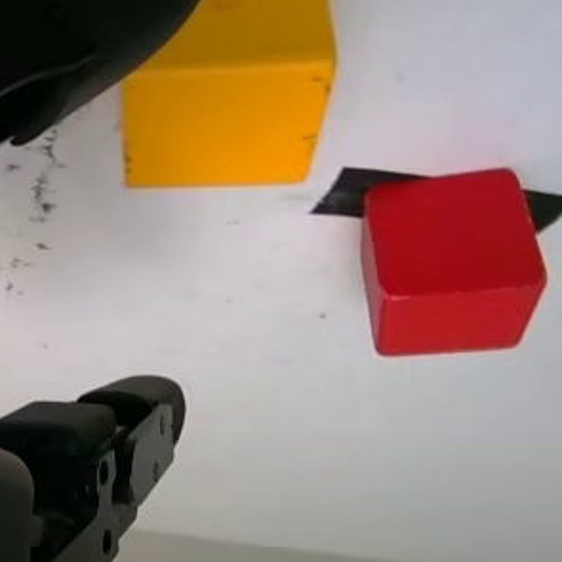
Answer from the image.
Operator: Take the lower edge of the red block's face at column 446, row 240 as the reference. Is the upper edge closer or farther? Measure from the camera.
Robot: Farther
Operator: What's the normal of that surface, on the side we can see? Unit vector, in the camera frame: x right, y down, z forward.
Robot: x=-0.06, y=-0.49, z=-0.87
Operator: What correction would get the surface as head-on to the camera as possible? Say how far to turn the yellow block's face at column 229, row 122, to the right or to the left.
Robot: Turn it 8 degrees to the left
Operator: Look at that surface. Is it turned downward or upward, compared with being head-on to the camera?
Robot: Downward
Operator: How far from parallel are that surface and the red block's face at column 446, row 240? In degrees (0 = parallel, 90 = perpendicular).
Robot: 84 degrees
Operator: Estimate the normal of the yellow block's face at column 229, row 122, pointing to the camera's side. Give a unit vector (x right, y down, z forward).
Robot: x=0.12, y=0.81, z=-0.58
